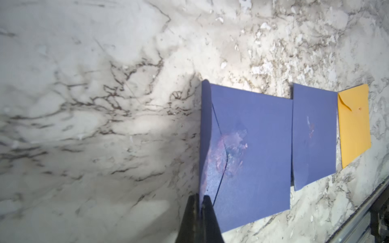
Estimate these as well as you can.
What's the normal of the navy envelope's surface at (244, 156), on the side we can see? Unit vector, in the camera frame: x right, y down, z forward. x=0.43, y=-0.02, z=-0.90
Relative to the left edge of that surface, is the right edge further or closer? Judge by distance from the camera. Further.
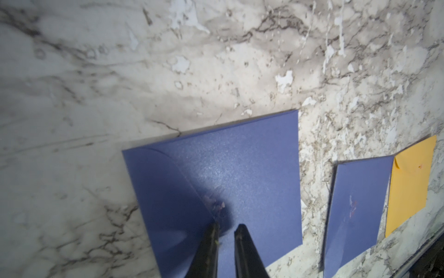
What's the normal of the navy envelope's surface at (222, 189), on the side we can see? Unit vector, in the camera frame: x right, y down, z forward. x=0.40, y=0.12, z=-0.91
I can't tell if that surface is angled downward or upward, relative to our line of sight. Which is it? Down.
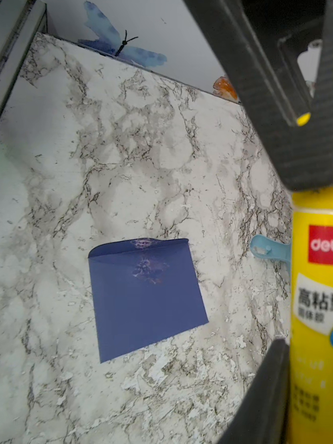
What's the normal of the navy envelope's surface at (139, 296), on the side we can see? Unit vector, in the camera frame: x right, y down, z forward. x=0.19, y=-0.49, z=-0.85
